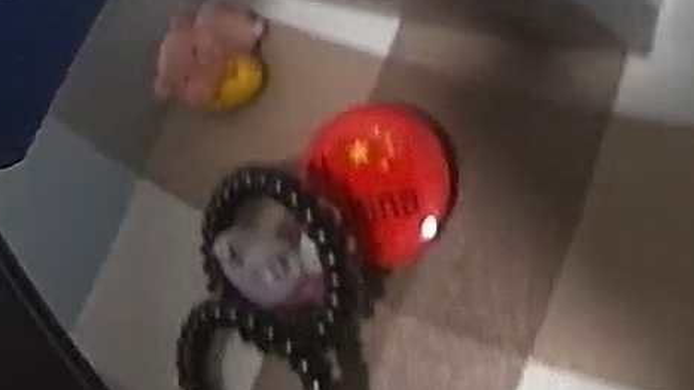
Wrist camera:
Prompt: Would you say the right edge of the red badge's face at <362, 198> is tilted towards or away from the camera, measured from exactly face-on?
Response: towards the camera

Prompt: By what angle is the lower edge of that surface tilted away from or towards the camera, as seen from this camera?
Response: 7° towards the camera

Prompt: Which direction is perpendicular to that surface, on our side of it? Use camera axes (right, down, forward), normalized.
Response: x=-0.54, y=-0.12, z=-0.83

